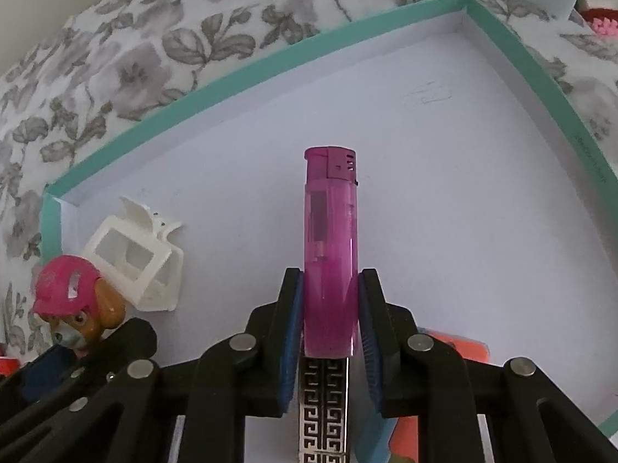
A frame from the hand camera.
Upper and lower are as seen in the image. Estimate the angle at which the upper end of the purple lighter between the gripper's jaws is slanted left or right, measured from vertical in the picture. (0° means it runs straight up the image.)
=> left by 1 degree
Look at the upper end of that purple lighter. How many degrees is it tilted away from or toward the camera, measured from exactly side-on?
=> away by 7 degrees
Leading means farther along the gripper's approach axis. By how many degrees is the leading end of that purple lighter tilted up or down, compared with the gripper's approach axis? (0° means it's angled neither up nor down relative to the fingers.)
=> up by 58 degrees
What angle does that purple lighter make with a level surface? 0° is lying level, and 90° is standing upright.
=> 4 degrees
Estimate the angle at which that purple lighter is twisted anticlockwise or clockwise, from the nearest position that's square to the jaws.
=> anticlockwise by 1 degree
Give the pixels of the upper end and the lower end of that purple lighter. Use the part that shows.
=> column 329, row 146 and column 331, row 358
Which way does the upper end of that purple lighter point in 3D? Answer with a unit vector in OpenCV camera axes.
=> x=0.00, y=-0.99, z=0.17
